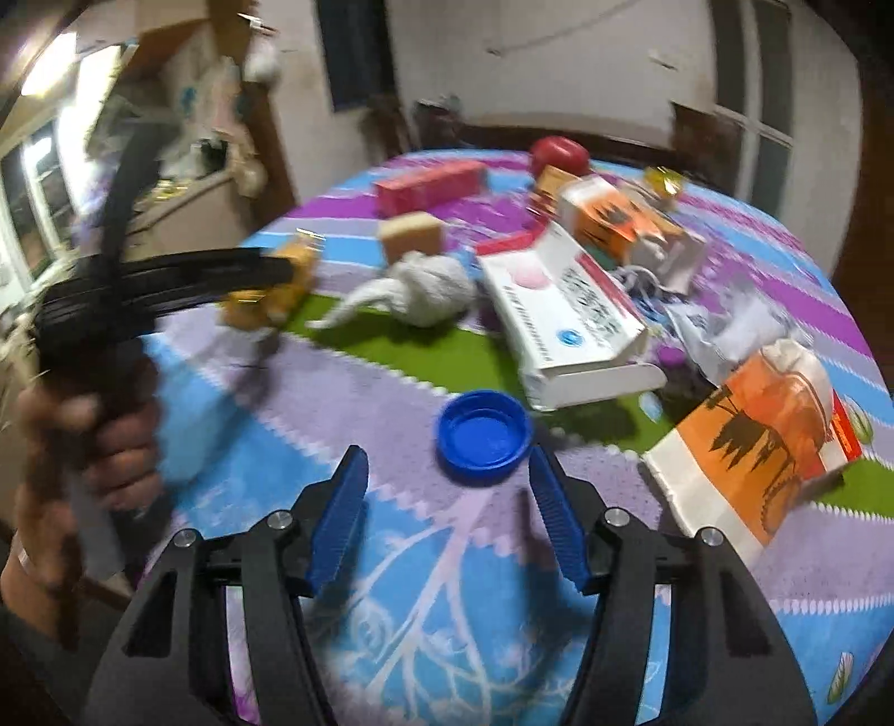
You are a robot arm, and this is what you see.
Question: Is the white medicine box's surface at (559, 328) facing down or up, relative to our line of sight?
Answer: up

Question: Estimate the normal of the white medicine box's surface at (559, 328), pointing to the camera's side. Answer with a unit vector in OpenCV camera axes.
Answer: x=-0.06, y=-0.69, z=-0.72

